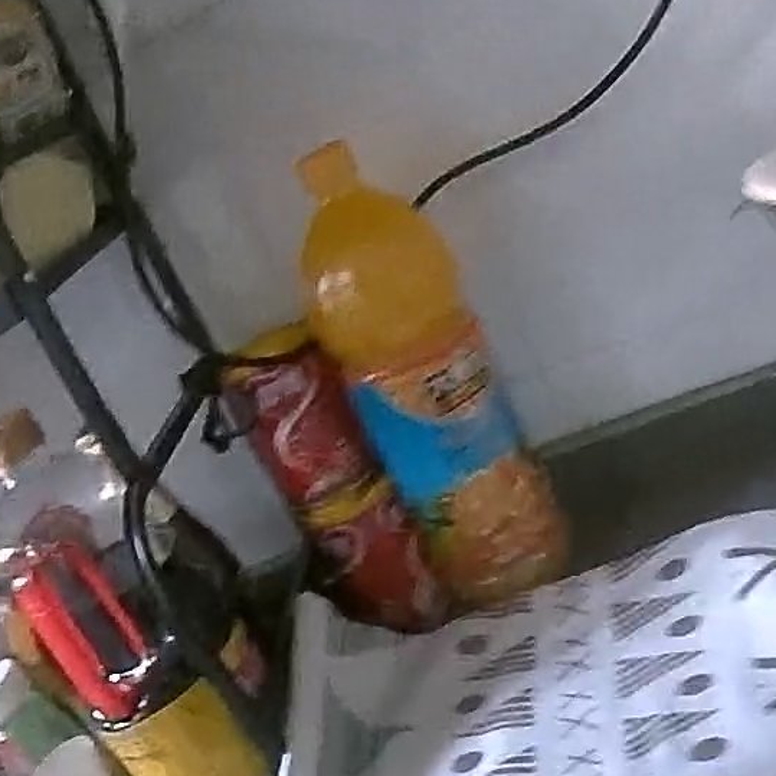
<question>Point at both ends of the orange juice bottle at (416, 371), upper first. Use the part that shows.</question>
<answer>(317, 149) and (522, 592)</answer>
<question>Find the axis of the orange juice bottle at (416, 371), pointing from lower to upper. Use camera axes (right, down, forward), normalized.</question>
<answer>[-0.43, -0.87, -0.22]</answer>
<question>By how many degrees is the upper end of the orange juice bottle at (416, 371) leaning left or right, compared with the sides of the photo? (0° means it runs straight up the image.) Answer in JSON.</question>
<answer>{"direction": "left", "degrees": 25}</answer>
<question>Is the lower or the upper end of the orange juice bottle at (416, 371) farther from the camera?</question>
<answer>lower</answer>
